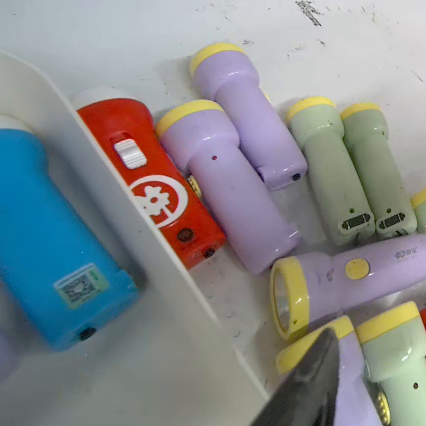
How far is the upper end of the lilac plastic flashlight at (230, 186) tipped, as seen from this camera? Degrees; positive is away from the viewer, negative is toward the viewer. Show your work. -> Ends: upper (181, 104); lower (275, 261)
Axis, lower to upper (right, down, forward): [-0.46, -0.82, 0.33]
Result: 22
